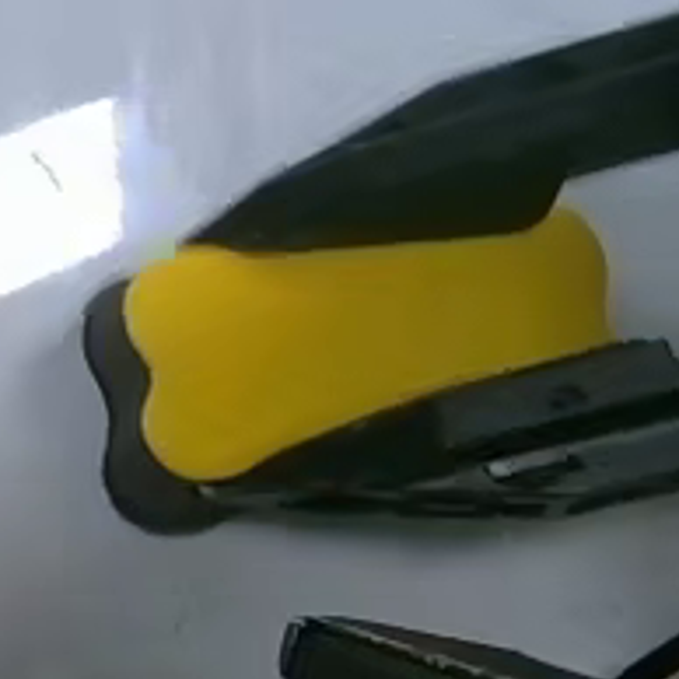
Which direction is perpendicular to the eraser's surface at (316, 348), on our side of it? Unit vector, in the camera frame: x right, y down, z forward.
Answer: [0.46, -0.35, -0.81]
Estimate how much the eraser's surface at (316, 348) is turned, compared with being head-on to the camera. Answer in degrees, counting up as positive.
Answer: 23
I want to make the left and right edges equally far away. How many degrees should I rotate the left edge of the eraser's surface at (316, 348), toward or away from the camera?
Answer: Turn it away from the camera by 29°
